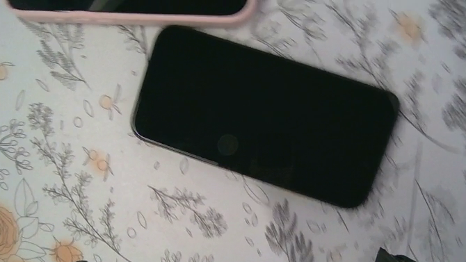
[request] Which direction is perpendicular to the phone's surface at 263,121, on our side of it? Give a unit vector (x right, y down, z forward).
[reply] [-0.10, -0.06, -0.99]
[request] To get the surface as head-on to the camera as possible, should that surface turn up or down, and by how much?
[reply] Turn it 5° down.
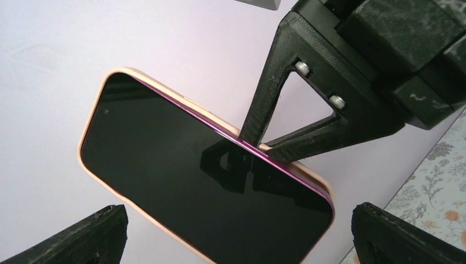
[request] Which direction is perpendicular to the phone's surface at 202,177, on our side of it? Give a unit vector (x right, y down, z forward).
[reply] [-0.22, 0.17, -0.96]
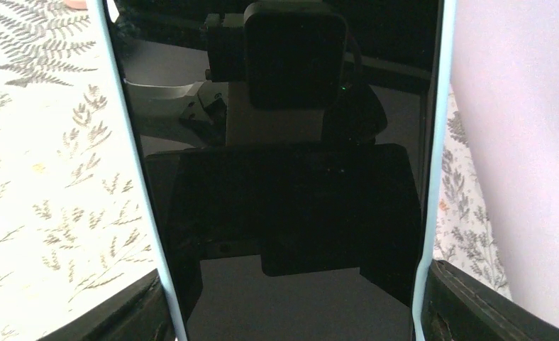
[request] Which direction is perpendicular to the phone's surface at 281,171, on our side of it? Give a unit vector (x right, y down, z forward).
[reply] [0.01, 0.30, -0.96]
